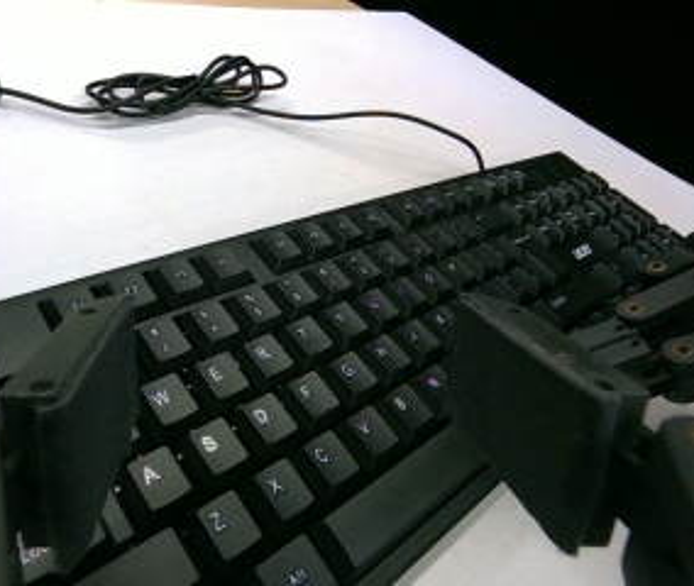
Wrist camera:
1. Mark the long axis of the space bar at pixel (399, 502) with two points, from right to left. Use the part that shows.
(469, 443) and (327, 561)
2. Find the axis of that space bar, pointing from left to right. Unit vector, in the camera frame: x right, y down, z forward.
[0.65, -0.27, 0.71]
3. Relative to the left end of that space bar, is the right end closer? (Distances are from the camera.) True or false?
False
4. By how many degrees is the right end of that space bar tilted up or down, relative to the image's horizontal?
Up by 40°
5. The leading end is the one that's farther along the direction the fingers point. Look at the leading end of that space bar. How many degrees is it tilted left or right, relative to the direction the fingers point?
Right by 50°
